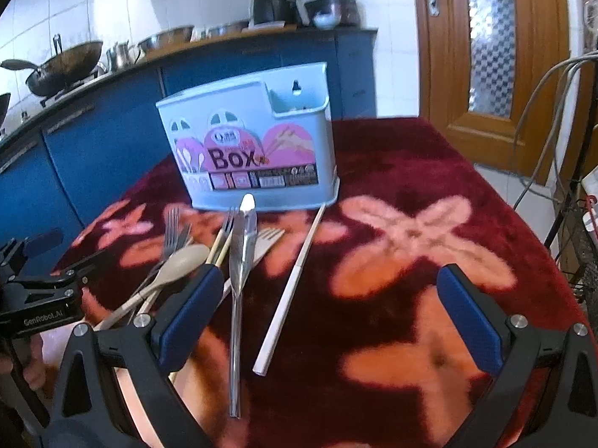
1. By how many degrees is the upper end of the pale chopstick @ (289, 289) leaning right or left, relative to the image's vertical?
21 degrees right
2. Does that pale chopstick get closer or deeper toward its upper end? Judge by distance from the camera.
deeper
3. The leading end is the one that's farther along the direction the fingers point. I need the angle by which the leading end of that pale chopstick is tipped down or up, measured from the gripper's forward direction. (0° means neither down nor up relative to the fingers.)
17 degrees up
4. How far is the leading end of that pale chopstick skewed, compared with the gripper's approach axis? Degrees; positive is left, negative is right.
-12
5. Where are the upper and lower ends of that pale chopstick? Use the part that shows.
(322, 203) and (257, 374)
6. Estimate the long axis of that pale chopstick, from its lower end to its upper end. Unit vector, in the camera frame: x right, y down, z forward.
(0.28, -0.61, 0.74)
